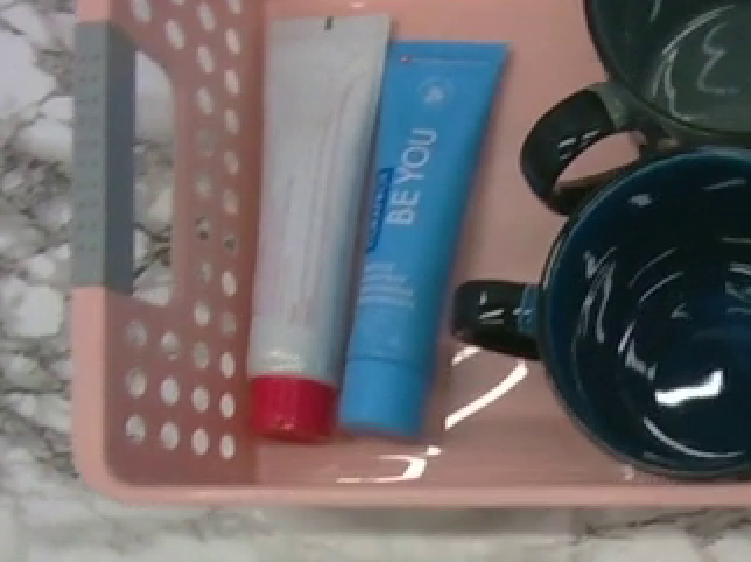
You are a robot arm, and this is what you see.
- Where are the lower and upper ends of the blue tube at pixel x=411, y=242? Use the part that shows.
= x=379, y=438 and x=446, y=26
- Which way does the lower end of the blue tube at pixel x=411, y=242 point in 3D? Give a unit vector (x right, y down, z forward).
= (-0.18, 0.91, -0.37)
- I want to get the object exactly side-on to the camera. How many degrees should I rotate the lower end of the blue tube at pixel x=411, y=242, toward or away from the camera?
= turn it away from the camera by 26°
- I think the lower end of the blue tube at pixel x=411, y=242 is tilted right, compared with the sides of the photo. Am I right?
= no
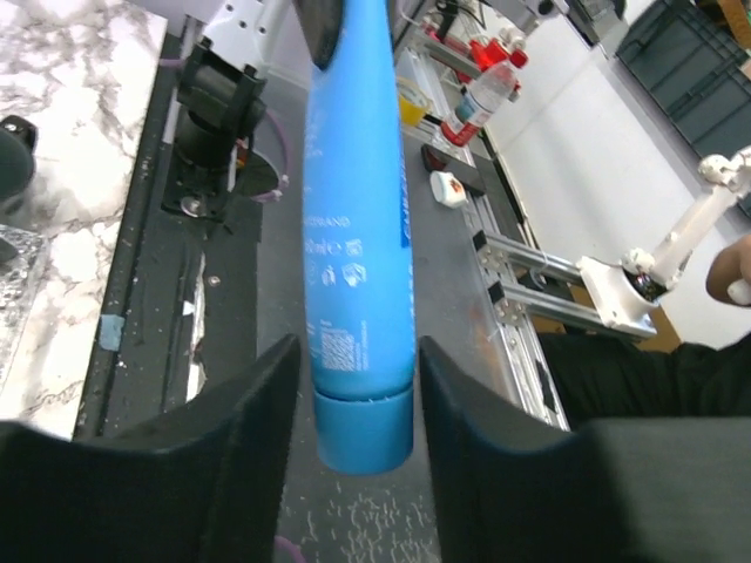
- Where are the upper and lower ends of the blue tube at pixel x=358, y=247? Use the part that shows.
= x=351, y=0 and x=365, y=474
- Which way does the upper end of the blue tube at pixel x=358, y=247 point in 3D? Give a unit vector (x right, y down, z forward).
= (-0.03, -0.99, -0.11)
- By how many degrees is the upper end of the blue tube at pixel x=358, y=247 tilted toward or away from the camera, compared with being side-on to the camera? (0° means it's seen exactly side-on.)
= toward by 2°
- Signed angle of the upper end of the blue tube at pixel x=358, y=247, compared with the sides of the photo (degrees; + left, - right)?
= 2
